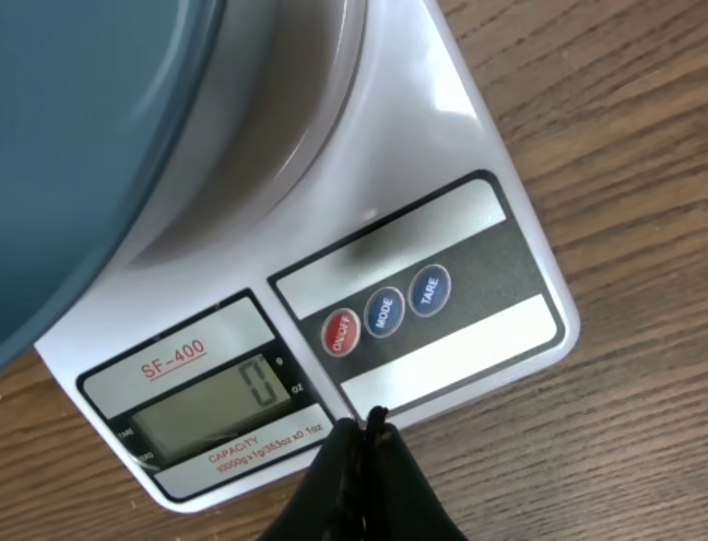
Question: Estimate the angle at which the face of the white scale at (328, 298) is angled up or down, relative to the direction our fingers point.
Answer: up by 8 deg

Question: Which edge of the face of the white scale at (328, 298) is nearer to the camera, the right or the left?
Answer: the right edge

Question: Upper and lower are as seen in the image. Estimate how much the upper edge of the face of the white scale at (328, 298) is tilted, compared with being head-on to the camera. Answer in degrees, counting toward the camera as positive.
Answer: 21

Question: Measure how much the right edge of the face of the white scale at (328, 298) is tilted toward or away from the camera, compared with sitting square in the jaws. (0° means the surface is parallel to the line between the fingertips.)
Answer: toward the camera by 3 deg

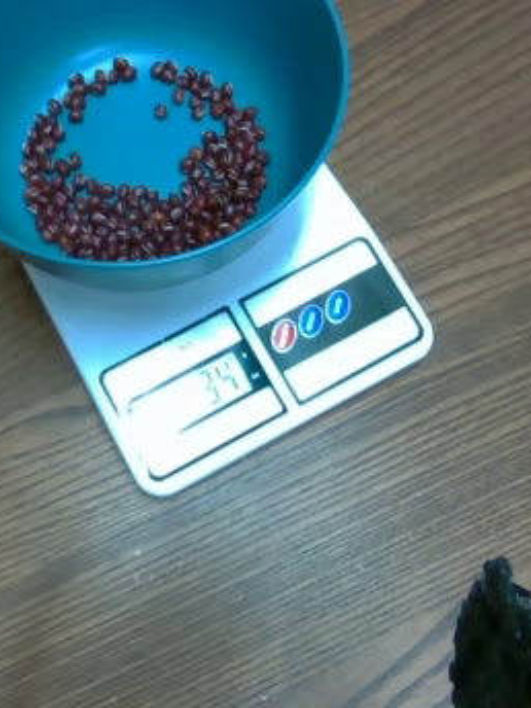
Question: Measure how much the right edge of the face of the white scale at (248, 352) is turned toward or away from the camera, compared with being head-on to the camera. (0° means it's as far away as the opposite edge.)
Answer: away from the camera by 7 deg

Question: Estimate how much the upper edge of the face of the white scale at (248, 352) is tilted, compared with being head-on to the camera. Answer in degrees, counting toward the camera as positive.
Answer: -13

